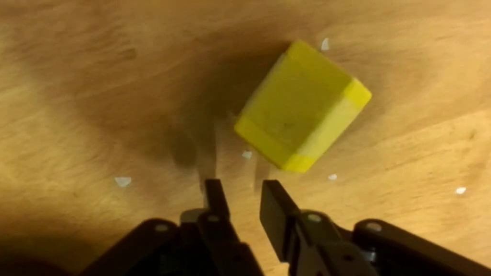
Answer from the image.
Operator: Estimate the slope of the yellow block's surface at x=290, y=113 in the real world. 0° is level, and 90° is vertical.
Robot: 37°
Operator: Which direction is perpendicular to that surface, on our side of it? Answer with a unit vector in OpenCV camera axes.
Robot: [-0.24, 0.03, -0.97]
